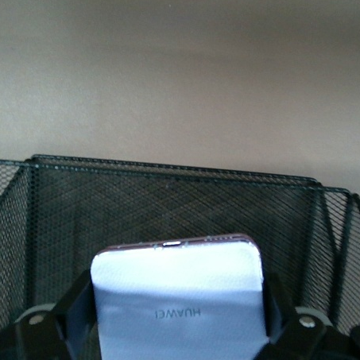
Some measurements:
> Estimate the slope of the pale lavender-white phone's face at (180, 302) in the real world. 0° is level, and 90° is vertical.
4 deg
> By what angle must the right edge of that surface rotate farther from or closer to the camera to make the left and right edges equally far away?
Turn it 5 deg farther from the camera
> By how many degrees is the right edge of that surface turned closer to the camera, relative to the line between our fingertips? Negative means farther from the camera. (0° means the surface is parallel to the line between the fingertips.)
1
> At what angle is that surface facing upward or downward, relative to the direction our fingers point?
6 deg up
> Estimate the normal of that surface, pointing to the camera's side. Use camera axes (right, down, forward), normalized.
[-0.09, 0.04, -0.99]
